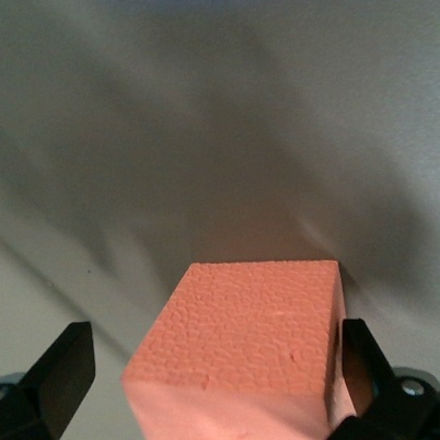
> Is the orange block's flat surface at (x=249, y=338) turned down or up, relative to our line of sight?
up
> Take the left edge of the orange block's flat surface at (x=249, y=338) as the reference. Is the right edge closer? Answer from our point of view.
yep
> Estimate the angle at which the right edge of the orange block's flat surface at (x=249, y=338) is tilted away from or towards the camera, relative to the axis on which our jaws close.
towards by 9°
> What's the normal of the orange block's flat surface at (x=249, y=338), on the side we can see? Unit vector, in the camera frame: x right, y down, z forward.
[-0.19, -0.87, -0.46]
